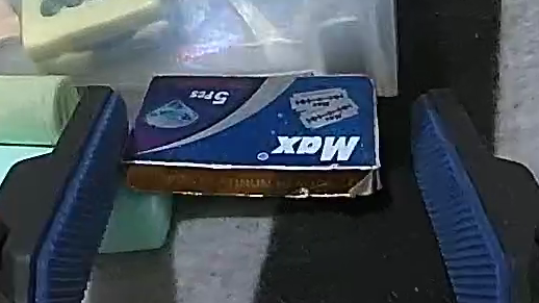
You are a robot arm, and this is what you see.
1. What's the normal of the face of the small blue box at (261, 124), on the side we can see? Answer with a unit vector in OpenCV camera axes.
x=-0.06, y=-0.58, z=-0.81
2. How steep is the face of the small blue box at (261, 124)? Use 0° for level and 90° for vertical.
15°
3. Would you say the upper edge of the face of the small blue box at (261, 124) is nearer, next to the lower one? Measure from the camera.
No
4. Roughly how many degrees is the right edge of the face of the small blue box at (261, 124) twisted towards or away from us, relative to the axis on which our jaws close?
Towards by 4°
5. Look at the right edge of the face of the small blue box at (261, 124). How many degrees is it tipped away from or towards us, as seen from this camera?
Towards by 5°
